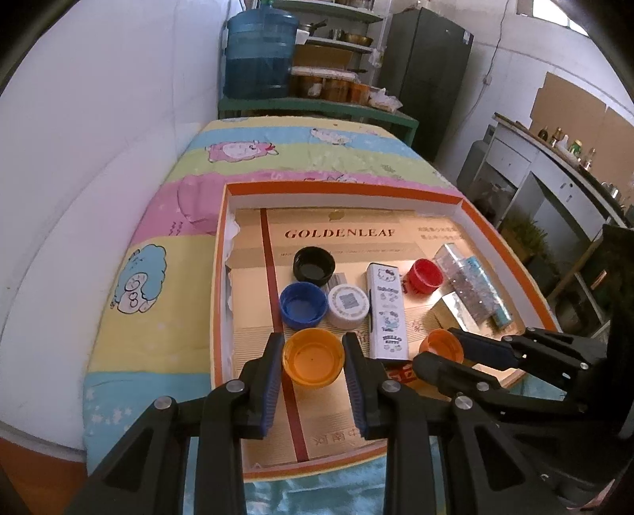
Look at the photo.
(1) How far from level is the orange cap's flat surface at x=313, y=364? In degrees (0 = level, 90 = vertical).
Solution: 19°
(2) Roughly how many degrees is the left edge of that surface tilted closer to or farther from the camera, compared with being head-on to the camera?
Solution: 3° farther from the camera
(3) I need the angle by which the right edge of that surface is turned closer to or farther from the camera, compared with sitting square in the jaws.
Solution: 4° closer to the camera
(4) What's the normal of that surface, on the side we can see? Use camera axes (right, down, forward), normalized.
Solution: (-0.04, -0.49, -0.87)
